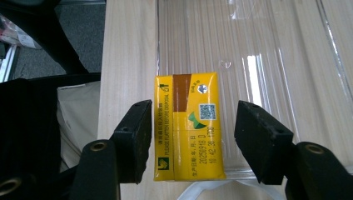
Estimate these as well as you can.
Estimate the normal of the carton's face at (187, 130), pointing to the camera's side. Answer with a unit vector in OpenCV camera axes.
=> (-0.06, -0.27, -0.96)
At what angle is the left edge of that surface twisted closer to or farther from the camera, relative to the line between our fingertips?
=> 4 degrees farther
